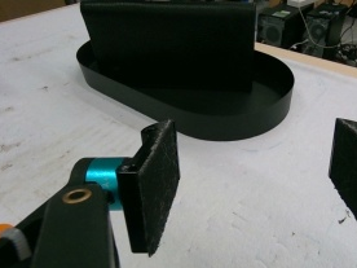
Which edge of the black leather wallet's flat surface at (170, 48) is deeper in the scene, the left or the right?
Left

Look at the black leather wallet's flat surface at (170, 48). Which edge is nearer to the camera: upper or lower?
Upper

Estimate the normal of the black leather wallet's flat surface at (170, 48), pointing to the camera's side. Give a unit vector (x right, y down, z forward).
(-0.25, 0.58, -0.78)

